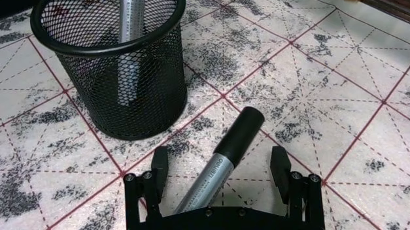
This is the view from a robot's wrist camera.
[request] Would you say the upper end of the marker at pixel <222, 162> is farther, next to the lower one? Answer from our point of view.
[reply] yes
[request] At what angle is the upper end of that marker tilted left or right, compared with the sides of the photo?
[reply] 33° right
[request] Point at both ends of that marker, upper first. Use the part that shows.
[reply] <257, 109> and <183, 220>
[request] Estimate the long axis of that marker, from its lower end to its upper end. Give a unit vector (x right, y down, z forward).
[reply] (0.57, -0.71, 0.41)
